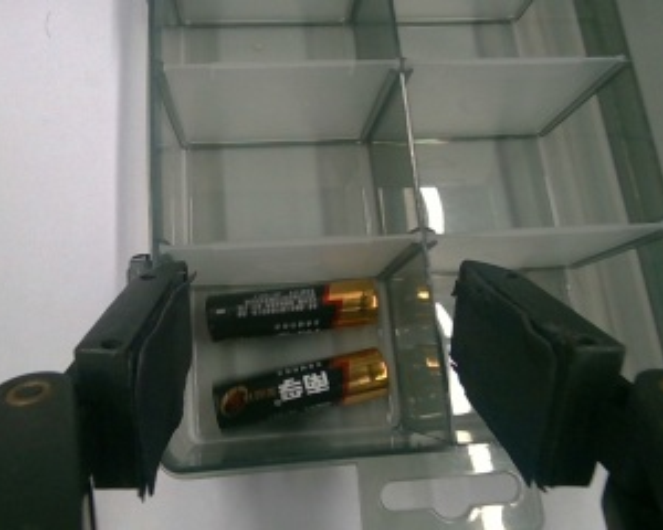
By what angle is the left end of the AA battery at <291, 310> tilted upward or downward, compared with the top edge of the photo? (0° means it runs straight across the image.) 7° down
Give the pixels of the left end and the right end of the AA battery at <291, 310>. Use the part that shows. <208, 320> and <376, 299>
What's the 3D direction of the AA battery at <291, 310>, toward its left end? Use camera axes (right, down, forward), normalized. (-0.98, 0.12, -0.15)
